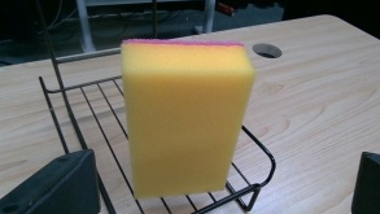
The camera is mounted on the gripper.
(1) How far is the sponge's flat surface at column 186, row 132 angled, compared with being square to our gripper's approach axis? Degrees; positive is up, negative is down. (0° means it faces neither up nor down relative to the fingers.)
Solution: -28
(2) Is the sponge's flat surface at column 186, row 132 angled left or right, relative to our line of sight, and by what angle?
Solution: 12 deg right
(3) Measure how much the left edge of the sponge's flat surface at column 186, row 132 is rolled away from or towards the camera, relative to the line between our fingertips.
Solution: 10 deg towards the camera
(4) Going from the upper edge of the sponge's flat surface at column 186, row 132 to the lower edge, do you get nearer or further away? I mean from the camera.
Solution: further away
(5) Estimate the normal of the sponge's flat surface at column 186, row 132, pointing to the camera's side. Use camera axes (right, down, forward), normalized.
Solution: x=0.16, y=0.60, z=-0.79
